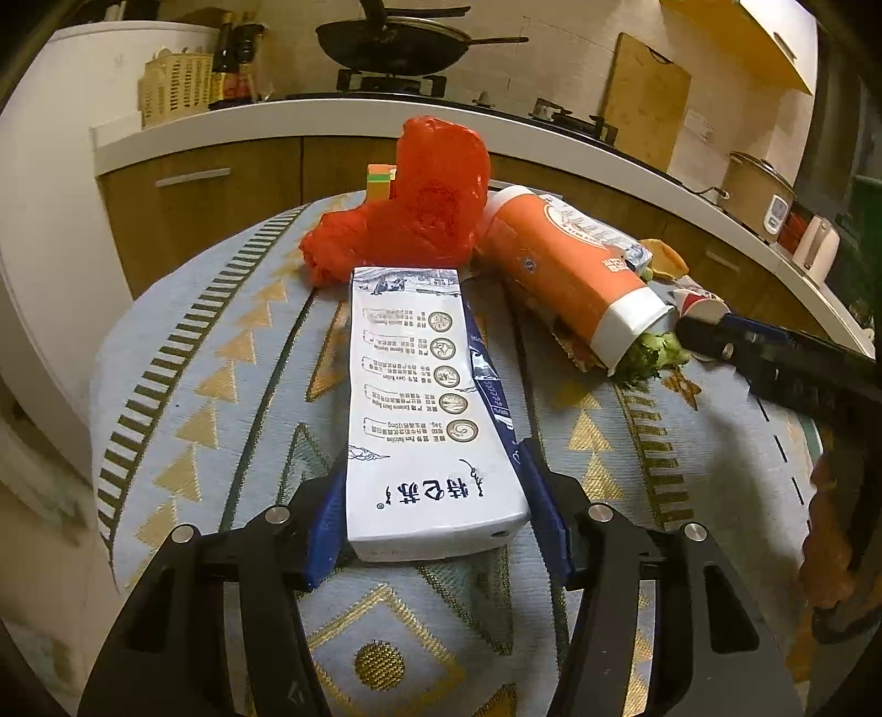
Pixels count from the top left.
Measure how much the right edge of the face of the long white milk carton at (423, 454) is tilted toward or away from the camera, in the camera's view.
6 degrees away

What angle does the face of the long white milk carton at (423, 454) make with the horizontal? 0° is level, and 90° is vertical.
1 degree

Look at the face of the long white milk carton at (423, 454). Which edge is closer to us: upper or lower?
lower

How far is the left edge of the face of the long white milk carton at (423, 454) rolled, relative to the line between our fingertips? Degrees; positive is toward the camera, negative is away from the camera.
7

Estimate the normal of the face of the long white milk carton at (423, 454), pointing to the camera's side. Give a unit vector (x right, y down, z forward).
x=0.14, y=-0.71, z=-0.69

